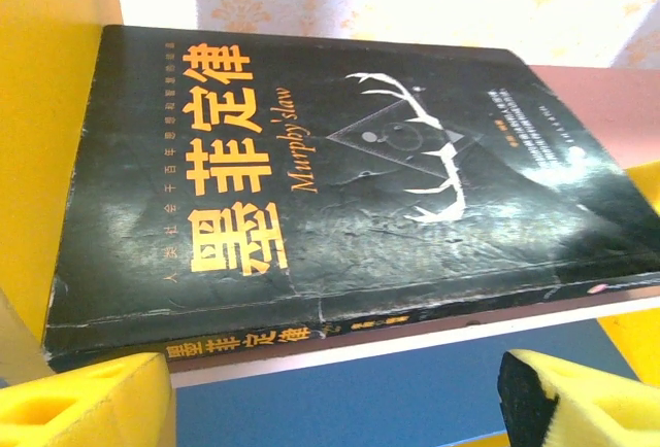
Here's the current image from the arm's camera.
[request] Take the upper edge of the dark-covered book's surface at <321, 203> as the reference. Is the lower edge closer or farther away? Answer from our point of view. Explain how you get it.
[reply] Normal (right, down, forward): (0.17, -0.61, -0.77)
Result: Closer
